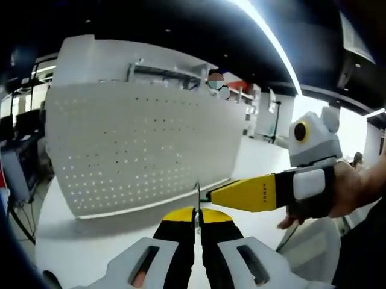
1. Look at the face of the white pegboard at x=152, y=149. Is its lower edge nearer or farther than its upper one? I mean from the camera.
Farther.
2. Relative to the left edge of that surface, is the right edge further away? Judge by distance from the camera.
Yes.
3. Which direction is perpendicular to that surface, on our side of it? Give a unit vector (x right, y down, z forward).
x=0.59, y=0.29, z=-0.75
